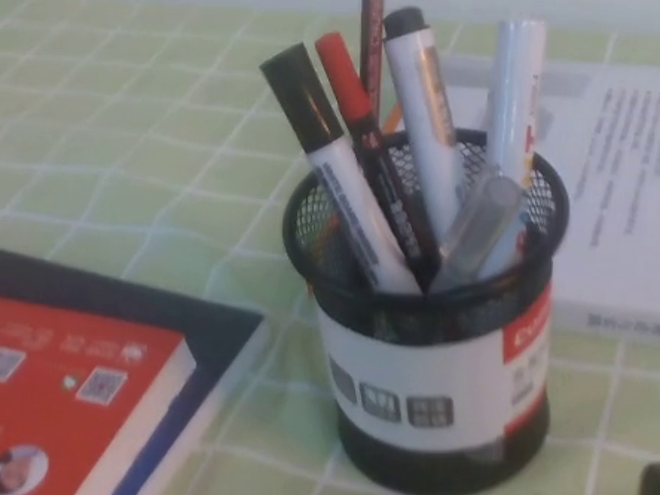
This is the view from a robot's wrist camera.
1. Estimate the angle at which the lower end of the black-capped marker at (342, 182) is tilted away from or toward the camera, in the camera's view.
Away by 4 degrees
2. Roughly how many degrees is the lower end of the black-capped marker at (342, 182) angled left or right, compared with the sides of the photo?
Right by 26 degrees
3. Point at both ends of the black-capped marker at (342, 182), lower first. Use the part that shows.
(401, 302) and (279, 53)
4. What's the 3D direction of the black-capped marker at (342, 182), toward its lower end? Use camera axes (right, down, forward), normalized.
[0.45, 0.89, 0.12]
